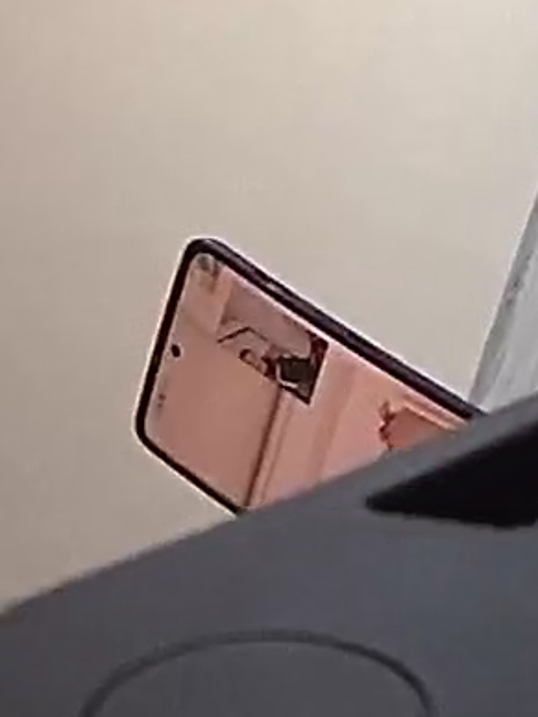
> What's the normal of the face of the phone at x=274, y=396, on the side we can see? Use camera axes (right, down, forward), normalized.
[-0.52, 0.12, -0.85]
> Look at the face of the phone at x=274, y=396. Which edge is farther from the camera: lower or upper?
The lower edge.
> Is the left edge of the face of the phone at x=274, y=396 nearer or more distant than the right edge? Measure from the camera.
More distant.
